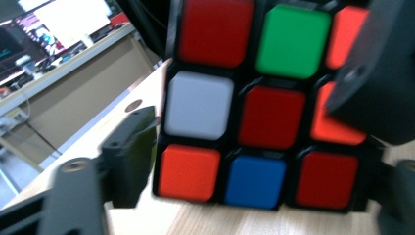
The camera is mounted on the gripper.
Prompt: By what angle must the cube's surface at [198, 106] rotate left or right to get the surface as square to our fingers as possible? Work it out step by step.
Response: Normal (right, down, forward): (0.00, 0.23, -0.97)
Fingers: (0.00, -0.30, 0.95)
Result: 0 degrees.

